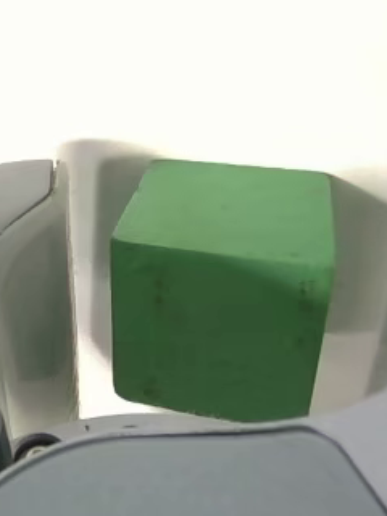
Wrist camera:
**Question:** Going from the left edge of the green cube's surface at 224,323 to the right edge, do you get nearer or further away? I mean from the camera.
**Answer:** nearer

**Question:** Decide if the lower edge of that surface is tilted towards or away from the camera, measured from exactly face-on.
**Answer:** away

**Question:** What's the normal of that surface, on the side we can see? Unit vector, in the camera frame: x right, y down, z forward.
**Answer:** x=-0.18, y=0.44, z=-0.88

